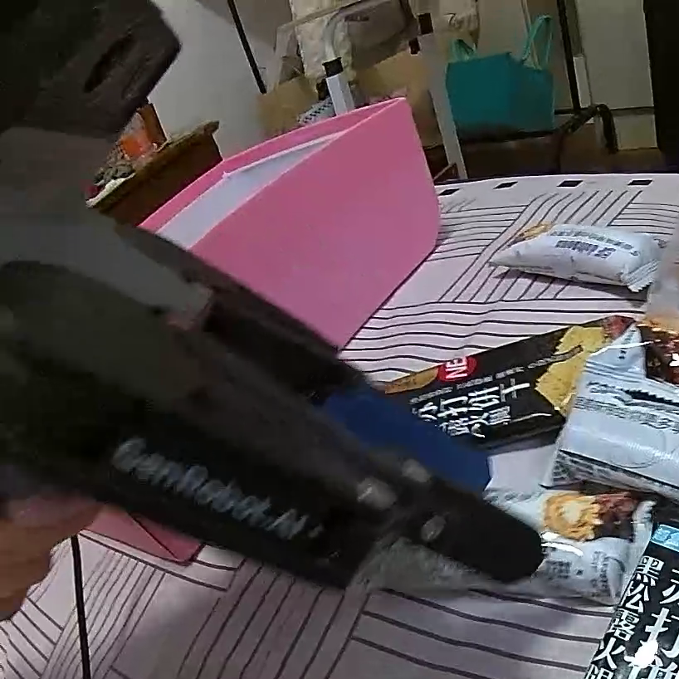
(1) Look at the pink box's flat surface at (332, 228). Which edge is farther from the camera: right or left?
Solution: the right edge
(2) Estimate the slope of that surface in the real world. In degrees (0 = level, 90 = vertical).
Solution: 90 degrees
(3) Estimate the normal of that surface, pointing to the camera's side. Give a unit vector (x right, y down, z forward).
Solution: (0.72, 0.00, -0.69)
